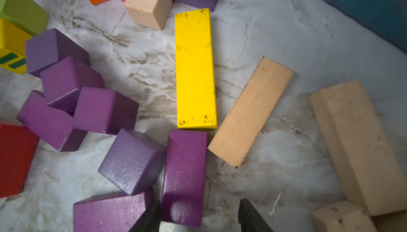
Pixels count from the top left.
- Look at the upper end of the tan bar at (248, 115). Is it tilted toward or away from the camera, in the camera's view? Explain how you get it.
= Ends: upper (276, 62); lower (223, 160)
Axis, lower to upper (right, down, forward): [0.52, -0.85, 0.12]
Result: Away
